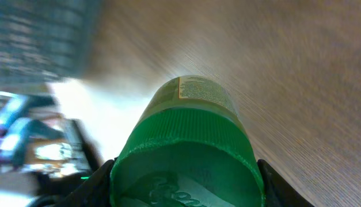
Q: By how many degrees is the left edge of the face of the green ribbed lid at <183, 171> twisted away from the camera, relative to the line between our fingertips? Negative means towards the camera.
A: 1
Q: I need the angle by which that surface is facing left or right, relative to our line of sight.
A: 2 degrees left
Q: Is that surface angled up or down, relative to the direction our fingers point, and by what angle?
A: 4 degrees up
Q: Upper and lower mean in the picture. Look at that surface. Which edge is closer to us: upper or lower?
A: Upper
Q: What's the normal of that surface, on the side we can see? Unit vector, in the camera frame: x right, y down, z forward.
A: (-0.04, 0.36, -0.93)
